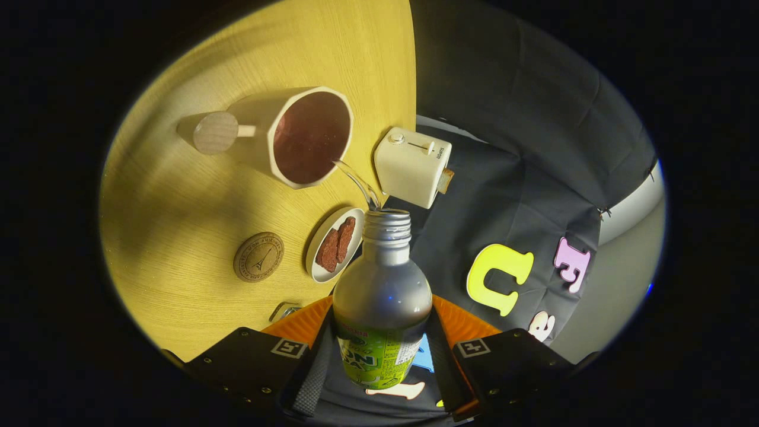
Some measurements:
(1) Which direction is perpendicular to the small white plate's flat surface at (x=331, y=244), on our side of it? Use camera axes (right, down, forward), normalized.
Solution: x=0.89, y=0.30, z=-0.33
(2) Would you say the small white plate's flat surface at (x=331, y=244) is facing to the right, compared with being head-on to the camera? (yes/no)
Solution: Yes.
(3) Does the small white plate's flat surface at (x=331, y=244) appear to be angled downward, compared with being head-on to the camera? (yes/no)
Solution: Yes.
